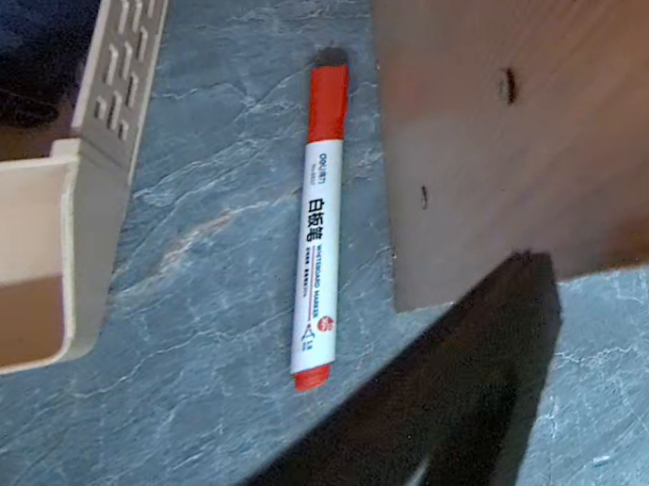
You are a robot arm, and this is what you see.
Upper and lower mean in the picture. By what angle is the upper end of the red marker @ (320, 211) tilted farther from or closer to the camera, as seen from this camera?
7 deg farther from the camera.

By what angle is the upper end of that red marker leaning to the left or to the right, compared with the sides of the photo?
4 deg to the right.

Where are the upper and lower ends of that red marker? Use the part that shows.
(331, 54) and (309, 389)

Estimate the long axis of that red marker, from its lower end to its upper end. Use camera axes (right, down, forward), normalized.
(-0.07, -0.99, 0.09)

